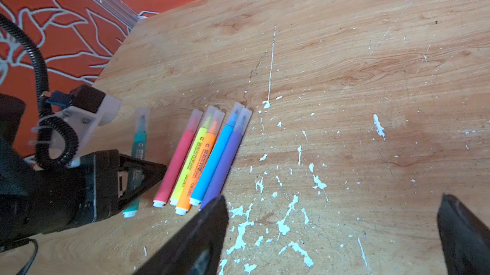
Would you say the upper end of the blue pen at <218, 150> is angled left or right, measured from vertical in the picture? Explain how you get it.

Ends: upper <239, 103>; lower <192, 205>
Result: right

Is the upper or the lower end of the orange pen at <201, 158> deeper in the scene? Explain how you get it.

Ends: upper <221, 111>; lower <178, 214>
Axis, lower to upper (right, down, forward): [0.27, -0.90, 0.34]
Result: the upper end

